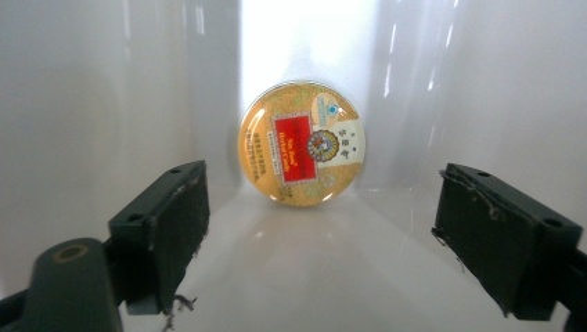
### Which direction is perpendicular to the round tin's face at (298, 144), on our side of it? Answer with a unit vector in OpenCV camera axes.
x=-0.04, y=0.30, z=-0.95

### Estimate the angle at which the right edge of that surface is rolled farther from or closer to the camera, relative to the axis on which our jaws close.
Closer by 3°

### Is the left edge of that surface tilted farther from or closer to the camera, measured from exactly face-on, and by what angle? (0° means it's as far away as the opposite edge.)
Farther by 2°

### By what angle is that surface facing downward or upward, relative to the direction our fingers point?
0°

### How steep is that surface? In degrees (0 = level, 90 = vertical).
5°

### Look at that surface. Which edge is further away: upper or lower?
Lower

